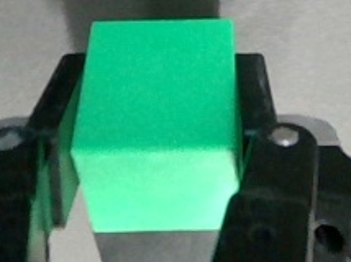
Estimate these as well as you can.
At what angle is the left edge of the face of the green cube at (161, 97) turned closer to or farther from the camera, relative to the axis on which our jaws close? Closer by 1 degree.
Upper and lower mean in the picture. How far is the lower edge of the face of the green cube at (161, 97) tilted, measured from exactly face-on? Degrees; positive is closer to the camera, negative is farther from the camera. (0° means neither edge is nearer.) 32
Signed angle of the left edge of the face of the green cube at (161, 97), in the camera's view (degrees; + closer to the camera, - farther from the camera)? -3
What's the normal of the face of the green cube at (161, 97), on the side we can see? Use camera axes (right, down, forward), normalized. (-0.03, -0.49, -0.87)
